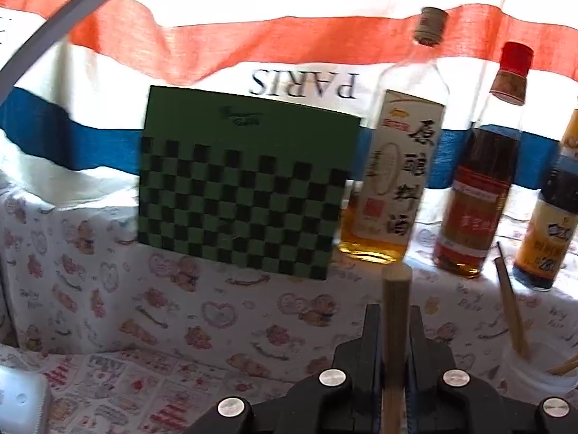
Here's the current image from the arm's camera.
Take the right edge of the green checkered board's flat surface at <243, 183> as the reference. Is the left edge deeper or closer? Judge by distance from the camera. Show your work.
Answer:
Normal (right, down, forward): (-0.11, 0.33, -0.94)
Result: Deeper.
